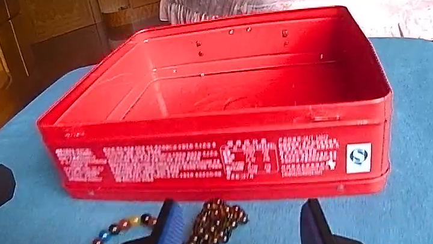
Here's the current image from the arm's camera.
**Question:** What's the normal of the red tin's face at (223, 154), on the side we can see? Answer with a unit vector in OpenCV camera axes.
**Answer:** (-0.19, 0.51, -0.84)

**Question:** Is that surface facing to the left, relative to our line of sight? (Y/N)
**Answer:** Y

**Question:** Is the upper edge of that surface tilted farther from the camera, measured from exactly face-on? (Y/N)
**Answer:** N

